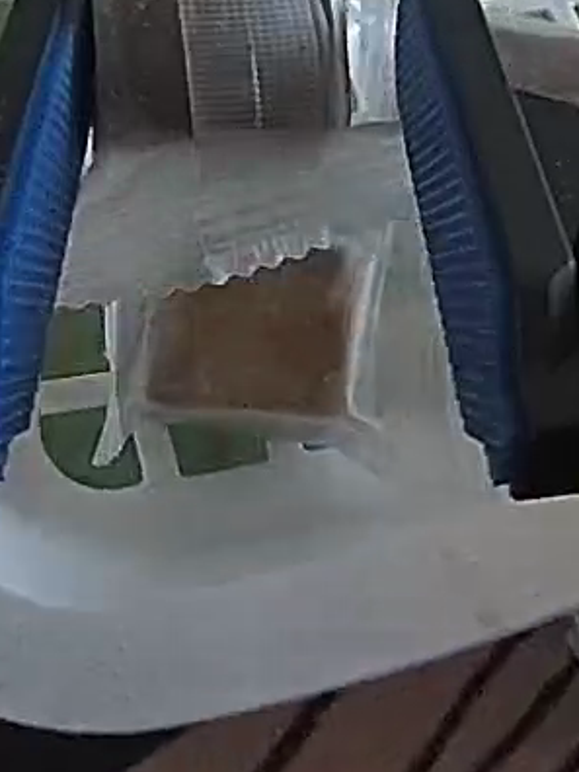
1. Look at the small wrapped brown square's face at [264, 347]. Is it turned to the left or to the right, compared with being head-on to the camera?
right
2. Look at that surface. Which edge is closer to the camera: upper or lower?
lower
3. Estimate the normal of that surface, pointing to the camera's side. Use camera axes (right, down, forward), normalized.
[0.16, -0.22, -0.96]
